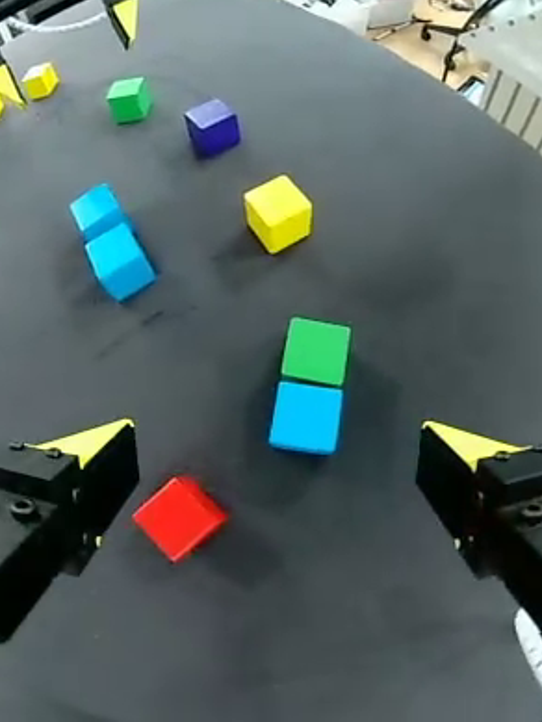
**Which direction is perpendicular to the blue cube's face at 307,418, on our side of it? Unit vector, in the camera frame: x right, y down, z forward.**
[-0.06, -0.28, -0.96]

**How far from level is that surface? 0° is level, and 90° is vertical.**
1 degree

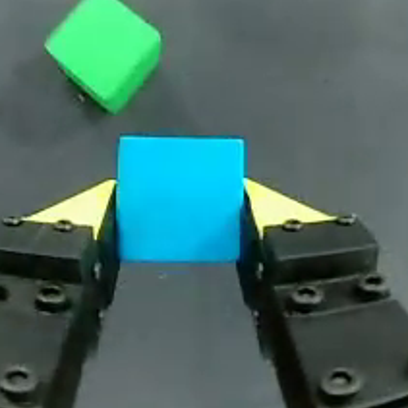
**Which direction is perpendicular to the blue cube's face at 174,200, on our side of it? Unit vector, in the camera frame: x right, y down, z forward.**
[0.07, 0.04, -1.00]

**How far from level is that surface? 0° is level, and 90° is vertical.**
3 degrees

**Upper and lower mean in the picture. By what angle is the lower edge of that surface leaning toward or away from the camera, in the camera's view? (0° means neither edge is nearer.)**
2 degrees away from the camera

